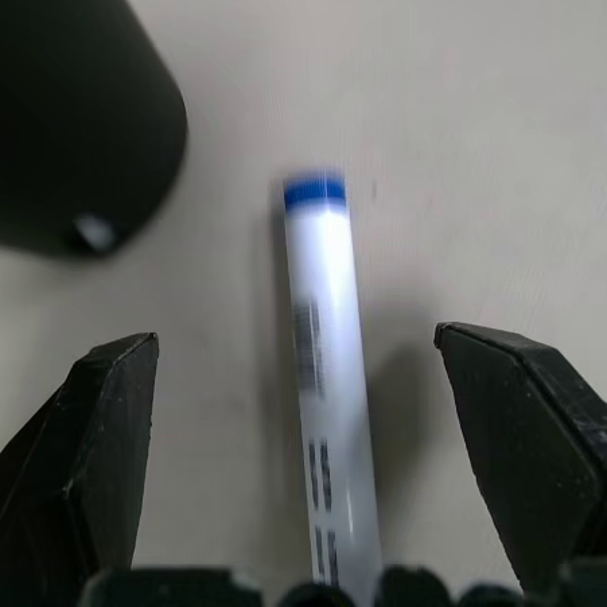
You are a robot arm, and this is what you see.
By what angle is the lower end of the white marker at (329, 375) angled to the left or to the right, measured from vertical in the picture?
6 degrees right

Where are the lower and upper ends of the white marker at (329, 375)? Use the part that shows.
(352, 606) and (308, 172)

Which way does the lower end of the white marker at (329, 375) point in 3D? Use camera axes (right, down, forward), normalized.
[0.09, 0.98, -0.17]

